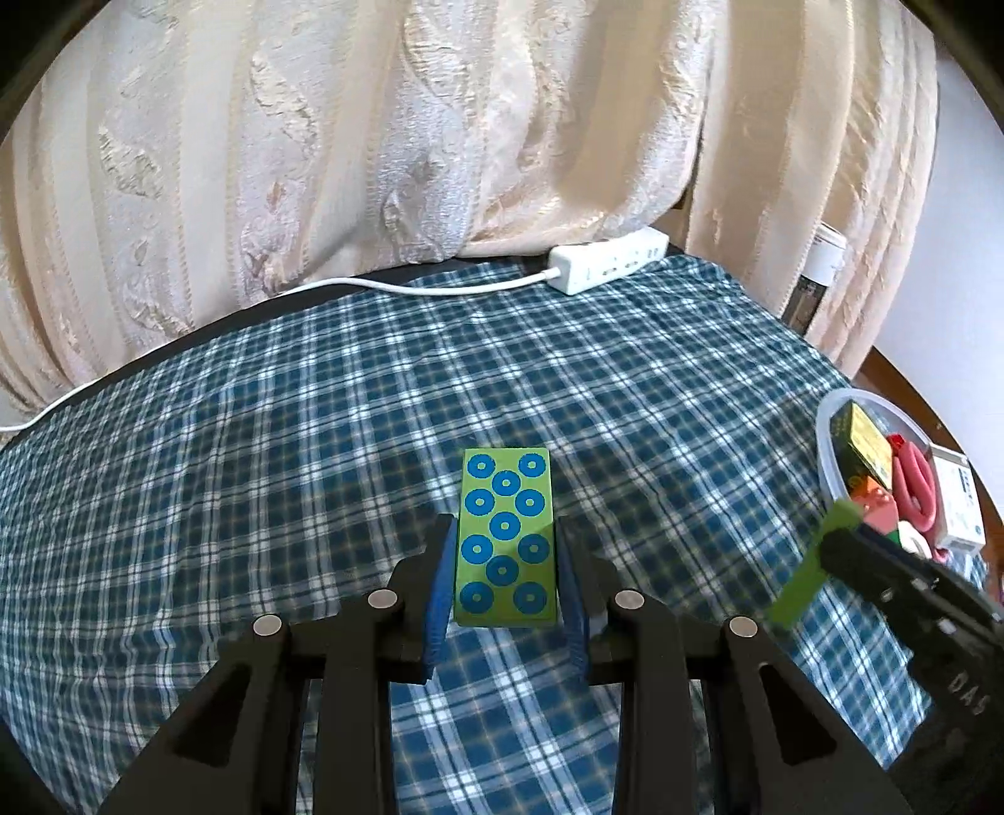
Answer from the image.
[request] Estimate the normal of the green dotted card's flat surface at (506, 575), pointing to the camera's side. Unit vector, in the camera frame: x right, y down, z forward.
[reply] (-0.01, -0.51, -0.86)
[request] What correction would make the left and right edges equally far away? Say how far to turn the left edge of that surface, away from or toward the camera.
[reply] 0°.
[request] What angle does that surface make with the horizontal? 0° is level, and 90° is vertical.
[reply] 14°.
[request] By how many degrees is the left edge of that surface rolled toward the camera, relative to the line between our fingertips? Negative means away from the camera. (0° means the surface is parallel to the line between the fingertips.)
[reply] -1
